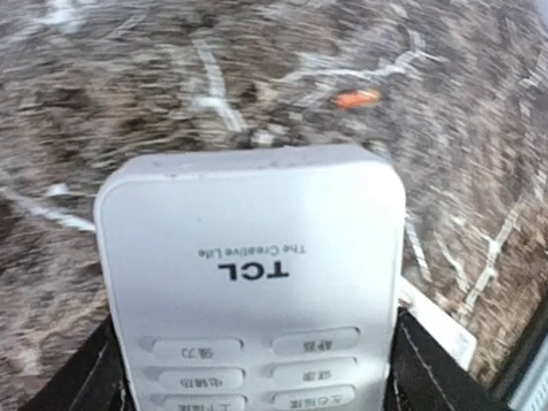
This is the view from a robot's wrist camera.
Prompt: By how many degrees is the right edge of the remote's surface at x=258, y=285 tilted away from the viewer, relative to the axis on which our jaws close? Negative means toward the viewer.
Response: 4

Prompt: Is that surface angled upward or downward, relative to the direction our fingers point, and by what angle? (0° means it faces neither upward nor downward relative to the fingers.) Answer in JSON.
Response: {"direction": "up", "degrees": 21}

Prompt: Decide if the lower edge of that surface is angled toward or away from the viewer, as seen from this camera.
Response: away

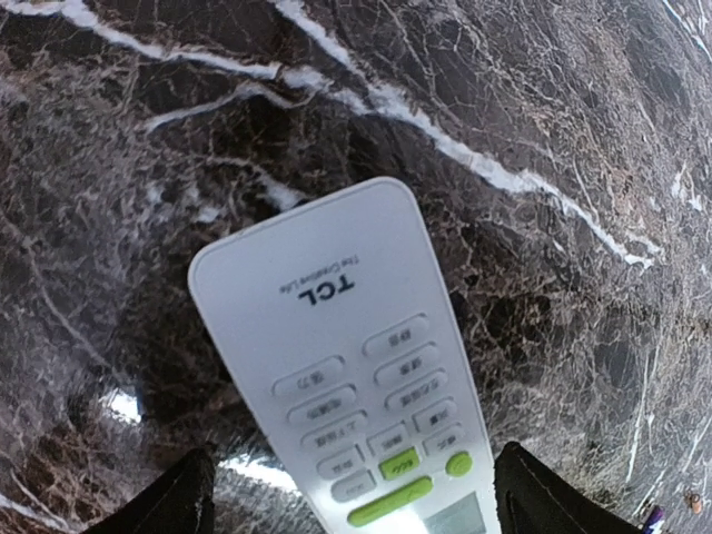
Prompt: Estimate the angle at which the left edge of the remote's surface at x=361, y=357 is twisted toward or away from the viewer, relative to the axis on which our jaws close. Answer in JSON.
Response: {"direction": "toward", "degrees": 16}

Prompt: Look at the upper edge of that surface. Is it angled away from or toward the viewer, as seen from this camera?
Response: toward

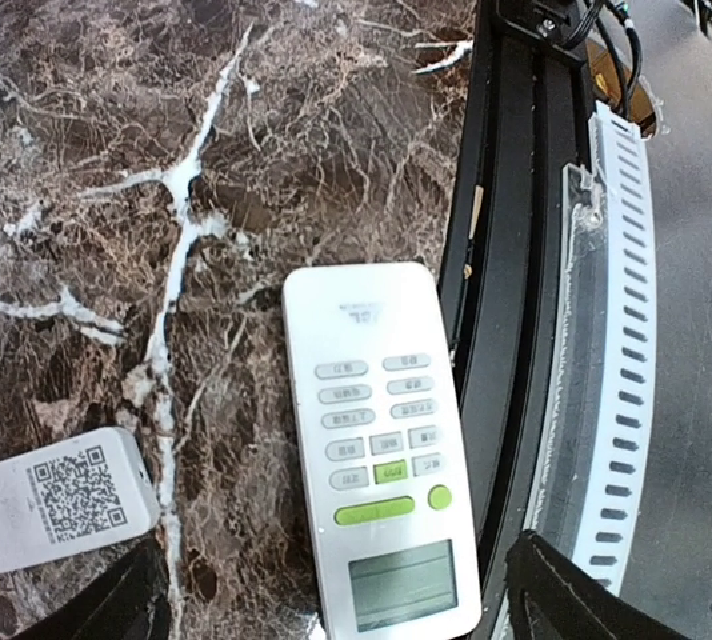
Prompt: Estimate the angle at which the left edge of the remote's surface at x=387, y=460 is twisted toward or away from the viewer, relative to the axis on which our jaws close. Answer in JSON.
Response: {"direction": "toward", "degrees": 10}

